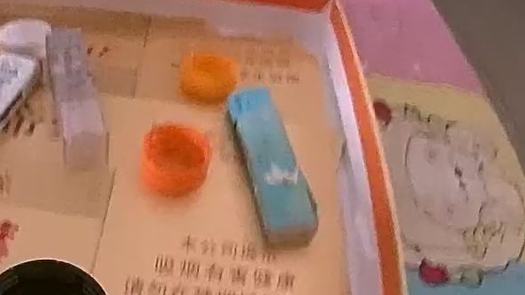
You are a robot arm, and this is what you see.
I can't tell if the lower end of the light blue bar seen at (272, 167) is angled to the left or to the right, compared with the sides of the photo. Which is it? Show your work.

Ends: lower (296, 249); upper (244, 87)
Result: right

